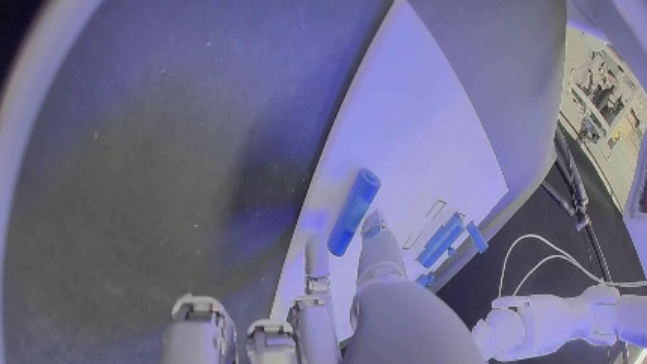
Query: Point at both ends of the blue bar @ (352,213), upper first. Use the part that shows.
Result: (372,174) and (332,252)
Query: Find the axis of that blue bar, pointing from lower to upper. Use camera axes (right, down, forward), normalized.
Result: x=0.37, y=-0.79, z=-0.48
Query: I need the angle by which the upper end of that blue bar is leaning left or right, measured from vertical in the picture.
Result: 27° right
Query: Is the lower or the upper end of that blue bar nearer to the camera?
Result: the upper end
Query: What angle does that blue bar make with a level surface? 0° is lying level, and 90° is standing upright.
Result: 0°
